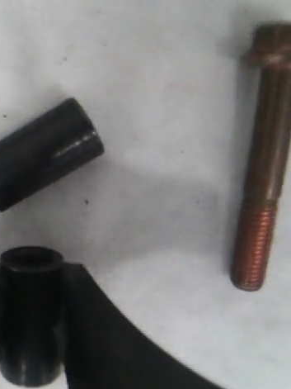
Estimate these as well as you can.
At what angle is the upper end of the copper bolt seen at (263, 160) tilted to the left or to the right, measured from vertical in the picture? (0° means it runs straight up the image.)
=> to the right by 5 deg
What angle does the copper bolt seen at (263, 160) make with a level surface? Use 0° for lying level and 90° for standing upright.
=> 1 deg
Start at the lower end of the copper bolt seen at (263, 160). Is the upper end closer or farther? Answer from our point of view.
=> closer
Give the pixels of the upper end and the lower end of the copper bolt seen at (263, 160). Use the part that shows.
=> (274, 23) and (252, 291)
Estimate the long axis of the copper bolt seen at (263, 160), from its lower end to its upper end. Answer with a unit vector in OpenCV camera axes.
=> [0.01, -0.95, -0.30]
